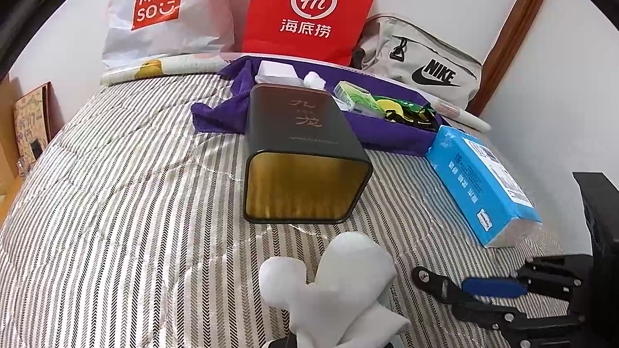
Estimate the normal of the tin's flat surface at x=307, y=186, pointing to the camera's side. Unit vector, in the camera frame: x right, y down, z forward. (0.17, 0.64, -0.75)
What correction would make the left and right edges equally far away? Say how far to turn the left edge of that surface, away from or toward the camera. turn it away from the camera by 13°
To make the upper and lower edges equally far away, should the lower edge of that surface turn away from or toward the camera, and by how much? turn it toward the camera by 43°
